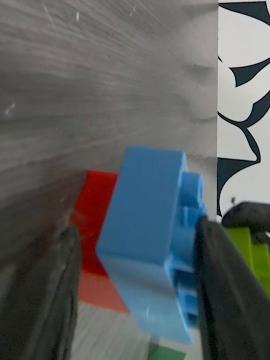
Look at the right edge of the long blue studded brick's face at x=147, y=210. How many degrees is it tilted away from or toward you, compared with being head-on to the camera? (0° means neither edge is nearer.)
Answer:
toward me by 4°
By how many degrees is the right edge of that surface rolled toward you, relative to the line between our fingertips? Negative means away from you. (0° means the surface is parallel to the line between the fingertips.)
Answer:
6
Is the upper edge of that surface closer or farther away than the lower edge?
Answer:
farther away
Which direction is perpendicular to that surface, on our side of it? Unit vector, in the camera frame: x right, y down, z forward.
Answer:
(-0.10, -0.39, -0.92)
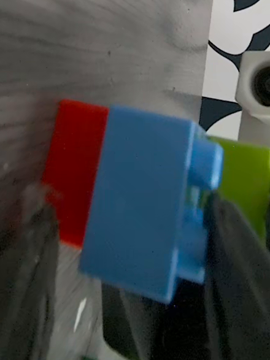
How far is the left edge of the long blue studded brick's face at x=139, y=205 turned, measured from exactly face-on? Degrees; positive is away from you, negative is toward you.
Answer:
7
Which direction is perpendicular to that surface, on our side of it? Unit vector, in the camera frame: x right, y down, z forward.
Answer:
(-0.14, -0.02, -0.99)
